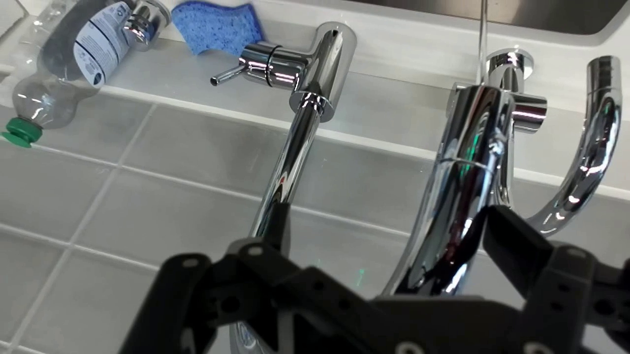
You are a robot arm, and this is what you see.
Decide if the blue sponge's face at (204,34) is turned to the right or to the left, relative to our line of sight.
Left
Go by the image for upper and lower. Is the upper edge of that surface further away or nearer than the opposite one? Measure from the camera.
Nearer
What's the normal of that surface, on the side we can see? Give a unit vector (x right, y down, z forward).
[-0.16, 0.87, -0.46]
